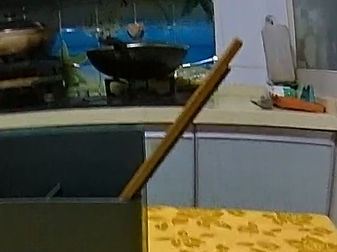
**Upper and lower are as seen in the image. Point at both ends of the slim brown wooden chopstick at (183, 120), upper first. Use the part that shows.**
(241, 40) and (124, 201)

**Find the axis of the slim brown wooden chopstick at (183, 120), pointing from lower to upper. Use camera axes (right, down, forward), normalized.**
x=0.53, y=-0.74, z=-0.41

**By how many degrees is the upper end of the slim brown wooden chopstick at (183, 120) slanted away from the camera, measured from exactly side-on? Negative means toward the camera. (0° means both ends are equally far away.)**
-24

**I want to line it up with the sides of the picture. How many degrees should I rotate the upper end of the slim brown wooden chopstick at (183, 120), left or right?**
Turn it 36 degrees left.

